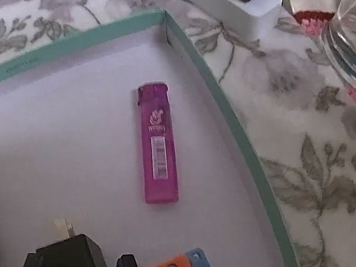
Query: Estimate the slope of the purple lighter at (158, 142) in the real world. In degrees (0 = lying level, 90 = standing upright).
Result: 0°
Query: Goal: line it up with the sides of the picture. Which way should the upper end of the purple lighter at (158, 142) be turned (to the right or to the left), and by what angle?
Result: Turn it to the right by 4°
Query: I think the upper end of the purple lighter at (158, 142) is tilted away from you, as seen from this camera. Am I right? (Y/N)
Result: Y
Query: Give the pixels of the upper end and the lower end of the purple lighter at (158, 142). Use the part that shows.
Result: (152, 83) and (161, 202)
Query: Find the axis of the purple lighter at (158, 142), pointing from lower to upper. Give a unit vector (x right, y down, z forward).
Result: x=-0.09, y=-0.88, z=0.47
